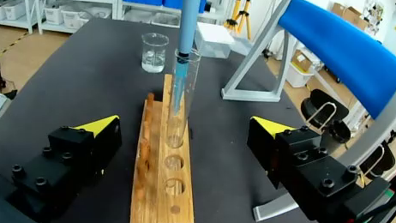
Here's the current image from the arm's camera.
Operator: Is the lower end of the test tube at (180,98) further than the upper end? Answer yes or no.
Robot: yes
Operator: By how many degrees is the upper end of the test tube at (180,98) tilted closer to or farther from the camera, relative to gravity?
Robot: 1° closer
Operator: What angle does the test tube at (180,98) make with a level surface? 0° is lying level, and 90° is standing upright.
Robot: 87°
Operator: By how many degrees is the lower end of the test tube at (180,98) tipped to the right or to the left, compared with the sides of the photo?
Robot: 10° left
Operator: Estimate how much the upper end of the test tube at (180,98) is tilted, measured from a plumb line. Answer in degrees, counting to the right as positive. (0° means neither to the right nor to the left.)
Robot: -3
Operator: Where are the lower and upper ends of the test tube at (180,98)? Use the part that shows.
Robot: (172,148) and (189,48)
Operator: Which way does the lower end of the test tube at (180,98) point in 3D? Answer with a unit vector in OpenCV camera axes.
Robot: (-0.18, 0.66, 0.73)
